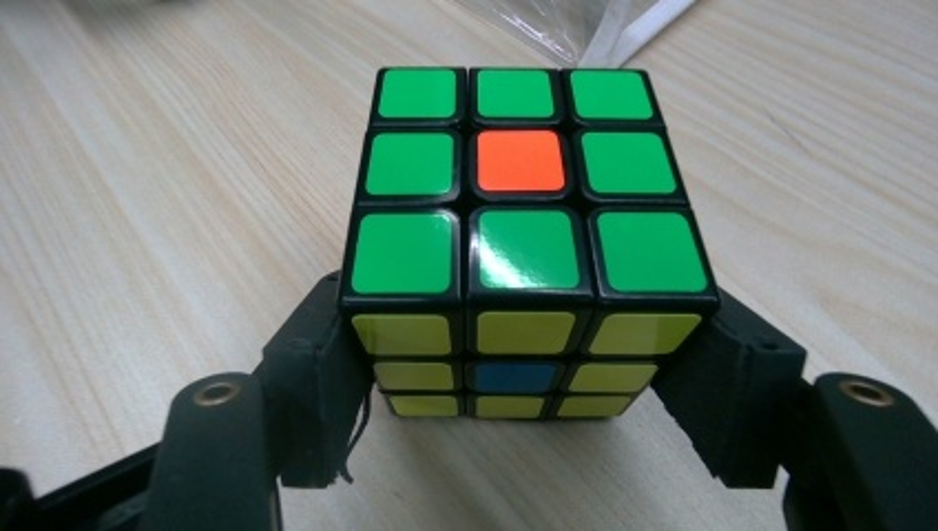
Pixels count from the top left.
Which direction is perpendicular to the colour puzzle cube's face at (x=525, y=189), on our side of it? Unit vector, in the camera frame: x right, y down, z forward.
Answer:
(-0.04, -0.51, -0.86)
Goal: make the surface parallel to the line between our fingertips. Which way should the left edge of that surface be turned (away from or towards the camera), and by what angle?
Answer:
turn it 3 degrees towards the camera
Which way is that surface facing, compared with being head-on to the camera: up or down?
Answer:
up
